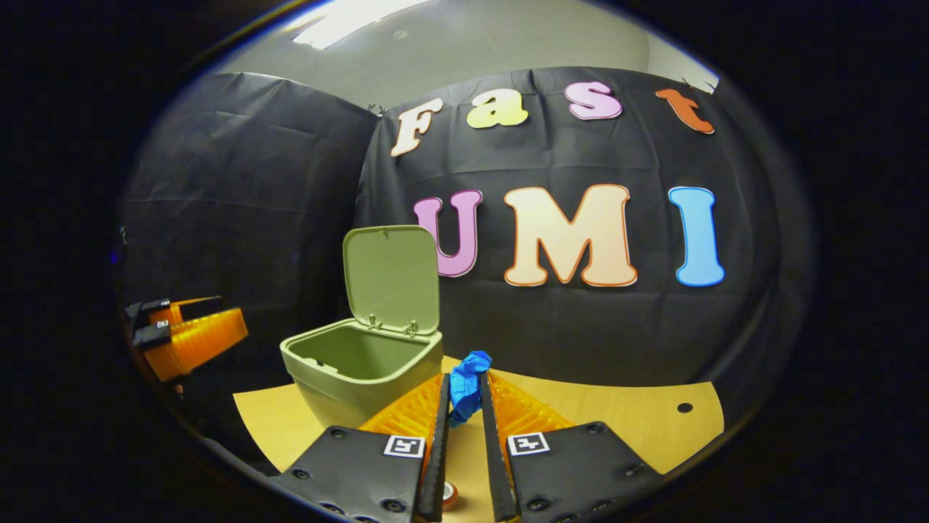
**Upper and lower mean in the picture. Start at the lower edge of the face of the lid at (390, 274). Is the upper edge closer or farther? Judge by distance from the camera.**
closer

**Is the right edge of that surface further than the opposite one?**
no

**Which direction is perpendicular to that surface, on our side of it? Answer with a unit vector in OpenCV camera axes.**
[-0.23, 0.11, -0.97]

